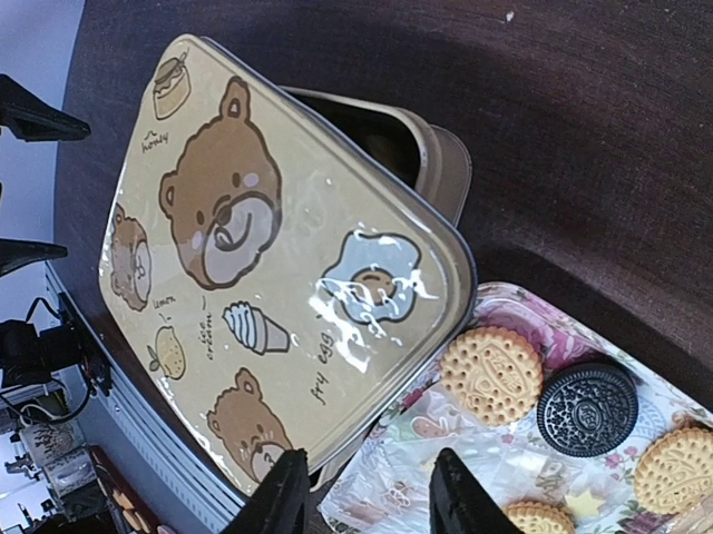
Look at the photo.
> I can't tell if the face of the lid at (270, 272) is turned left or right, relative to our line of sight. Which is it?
Left.
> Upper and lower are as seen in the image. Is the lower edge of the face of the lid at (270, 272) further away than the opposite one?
Yes.
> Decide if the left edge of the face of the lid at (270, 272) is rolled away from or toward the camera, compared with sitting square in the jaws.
Away.
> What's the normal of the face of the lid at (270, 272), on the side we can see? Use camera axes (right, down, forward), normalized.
(-0.54, 0.16, -0.83)
